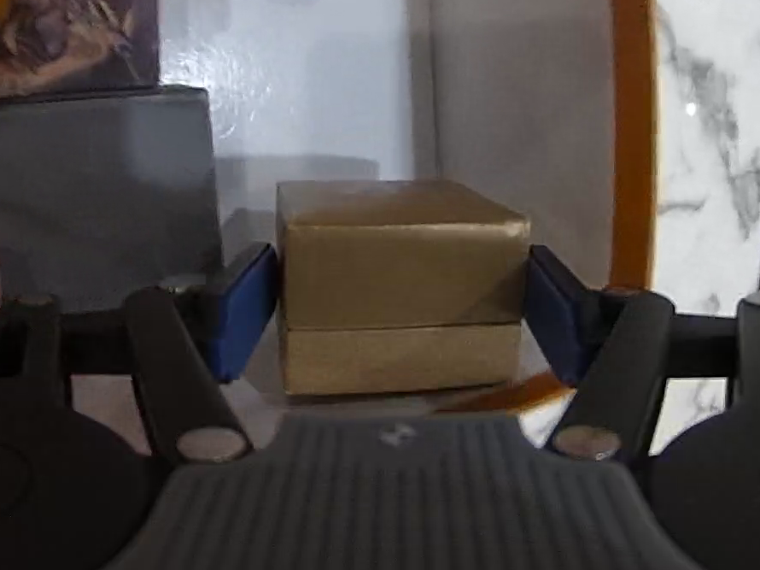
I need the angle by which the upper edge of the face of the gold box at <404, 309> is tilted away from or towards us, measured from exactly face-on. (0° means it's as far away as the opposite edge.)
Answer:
20 degrees towards us
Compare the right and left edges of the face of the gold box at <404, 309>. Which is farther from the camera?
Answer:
The right edge
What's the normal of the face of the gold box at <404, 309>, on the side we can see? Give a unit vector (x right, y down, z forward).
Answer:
(0.13, 0.31, -0.94)
